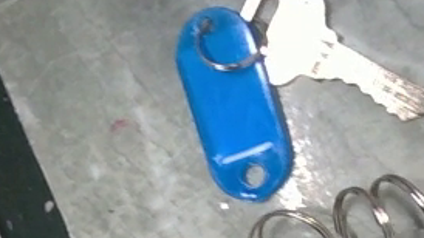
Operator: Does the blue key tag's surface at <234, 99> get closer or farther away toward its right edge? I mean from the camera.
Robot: Closer.
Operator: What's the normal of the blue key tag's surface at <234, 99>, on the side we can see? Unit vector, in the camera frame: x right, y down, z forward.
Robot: (-0.35, -0.09, -0.93)
